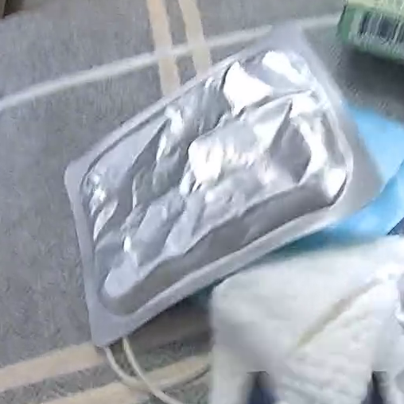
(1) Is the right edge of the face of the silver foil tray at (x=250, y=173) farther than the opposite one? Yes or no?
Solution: no
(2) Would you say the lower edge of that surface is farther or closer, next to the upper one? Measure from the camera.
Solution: closer
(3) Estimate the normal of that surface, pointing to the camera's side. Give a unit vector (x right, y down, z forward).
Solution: (-0.48, -0.39, -0.79)
